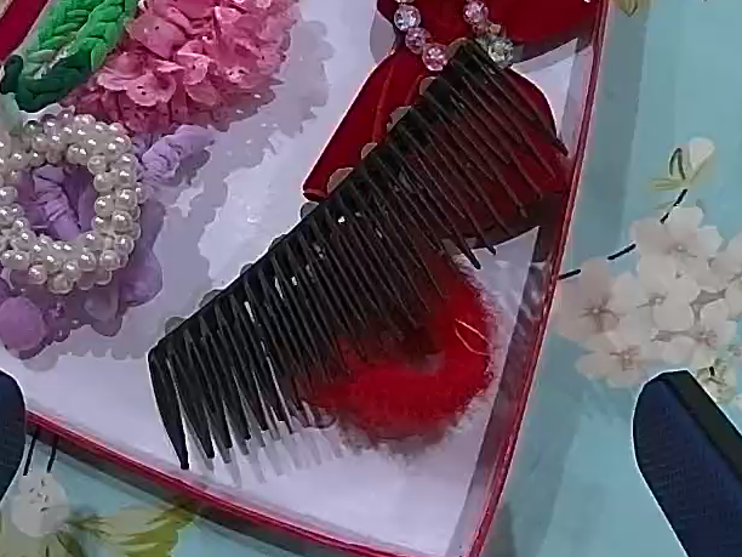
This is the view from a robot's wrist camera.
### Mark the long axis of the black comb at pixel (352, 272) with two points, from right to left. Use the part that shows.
(541, 98) and (158, 439)

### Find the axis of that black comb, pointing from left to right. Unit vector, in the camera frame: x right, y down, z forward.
(0.73, -0.65, -0.22)

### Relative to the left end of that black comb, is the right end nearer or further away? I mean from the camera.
Nearer.

